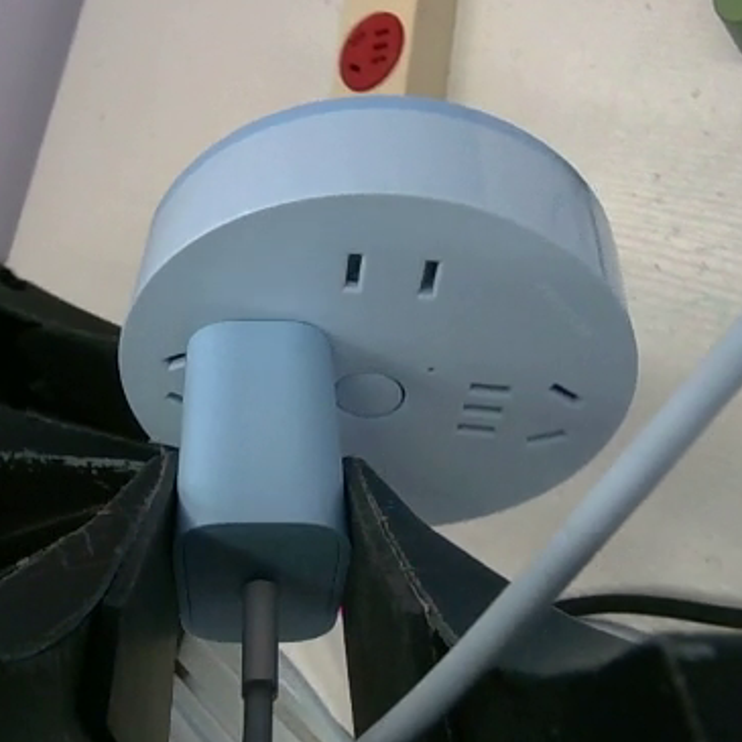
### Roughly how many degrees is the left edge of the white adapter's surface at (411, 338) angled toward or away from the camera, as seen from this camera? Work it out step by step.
Normal (right, down, forward): (0.01, 0.74, -0.68)
Result: toward by 4°

